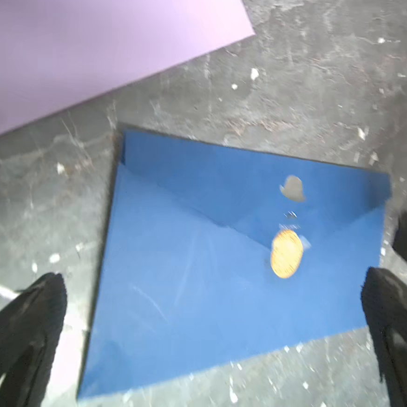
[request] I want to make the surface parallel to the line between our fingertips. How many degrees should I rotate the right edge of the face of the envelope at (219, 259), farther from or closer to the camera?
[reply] turn it 32 deg closer to the camera
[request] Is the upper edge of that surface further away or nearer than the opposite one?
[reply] nearer
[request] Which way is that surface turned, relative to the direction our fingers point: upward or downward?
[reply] up
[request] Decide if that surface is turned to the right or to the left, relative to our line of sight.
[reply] right
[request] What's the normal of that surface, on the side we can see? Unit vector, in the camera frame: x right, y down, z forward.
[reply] x=0.50, y=0.21, z=-0.84
